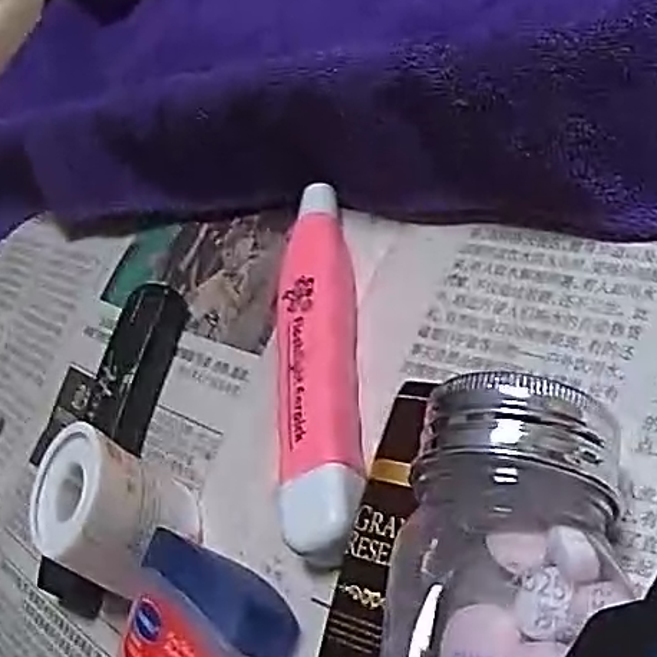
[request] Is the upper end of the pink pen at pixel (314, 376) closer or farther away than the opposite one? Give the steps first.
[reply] Ends: upper (320, 184); lower (327, 567)
Axis, lower to upper (right, down, forward): [0.00, -0.78, 0.62]
Result: Farther away
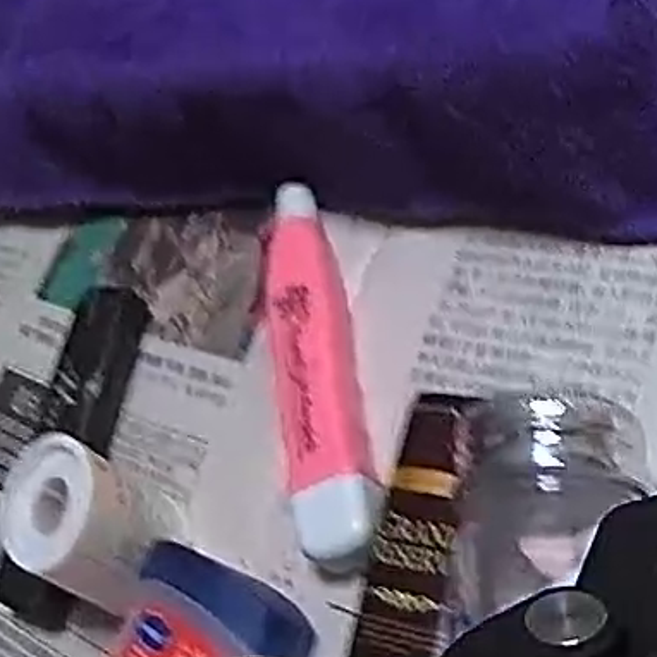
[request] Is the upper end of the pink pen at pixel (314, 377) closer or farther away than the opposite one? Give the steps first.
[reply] Ends: upper (295, 184); lower (345, 568)
Axis, lower to upper (right, down, forward): [-0.09, -0.80, 0.59]
Result: Farther away
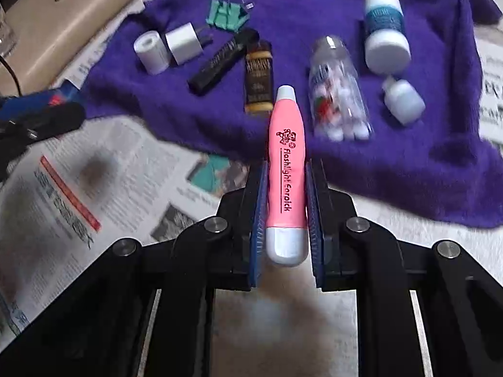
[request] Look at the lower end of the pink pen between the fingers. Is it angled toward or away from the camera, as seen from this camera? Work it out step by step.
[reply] Ends: lower (286, 266); upper (286, 85)
Axis, upper to lower (right, down, forward): [-0.05, 0.97, -0.25]
Result: Toward the camera
